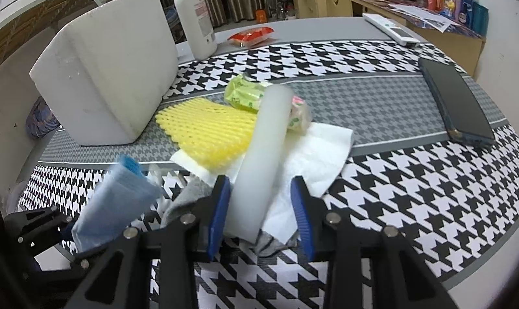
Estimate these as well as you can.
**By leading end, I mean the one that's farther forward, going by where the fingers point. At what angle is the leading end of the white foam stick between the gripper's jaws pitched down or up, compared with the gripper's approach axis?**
Up by 51°

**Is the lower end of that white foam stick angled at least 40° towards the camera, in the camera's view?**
No

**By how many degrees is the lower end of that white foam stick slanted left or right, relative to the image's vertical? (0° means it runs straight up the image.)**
Left by 16°

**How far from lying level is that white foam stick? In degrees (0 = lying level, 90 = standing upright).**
16°

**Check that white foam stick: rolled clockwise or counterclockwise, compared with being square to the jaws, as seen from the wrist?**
Clockwise

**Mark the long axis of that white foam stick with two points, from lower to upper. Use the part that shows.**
(238, 239) and (281, 85)

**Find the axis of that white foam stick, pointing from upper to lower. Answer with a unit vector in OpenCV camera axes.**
x=-0.26, y=0.92, z=-0.29

